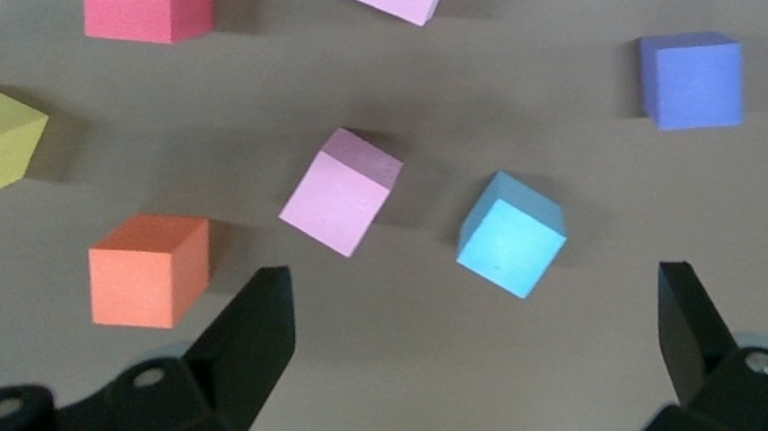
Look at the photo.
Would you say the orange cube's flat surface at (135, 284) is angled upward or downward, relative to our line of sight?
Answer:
downward
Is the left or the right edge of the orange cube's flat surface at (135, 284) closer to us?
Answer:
the right edge
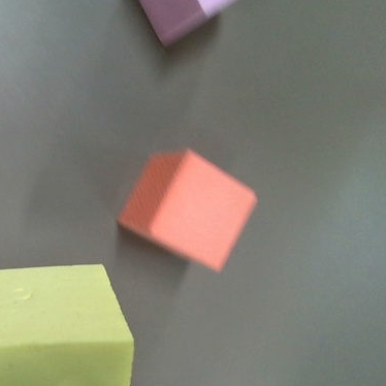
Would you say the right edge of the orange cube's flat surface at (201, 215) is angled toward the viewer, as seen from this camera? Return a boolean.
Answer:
false
